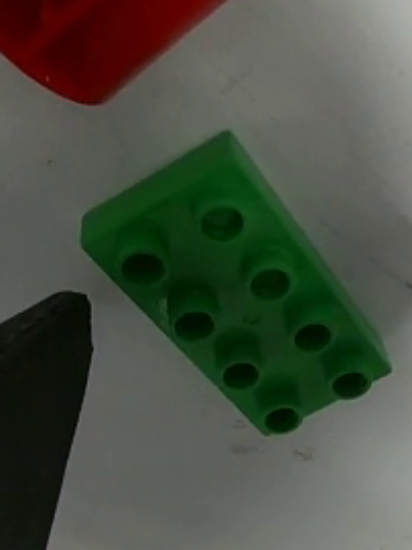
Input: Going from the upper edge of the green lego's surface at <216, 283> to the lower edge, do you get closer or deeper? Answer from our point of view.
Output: deeper
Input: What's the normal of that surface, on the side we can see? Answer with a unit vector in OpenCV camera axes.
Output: [0.10, 0.57, -0.82]
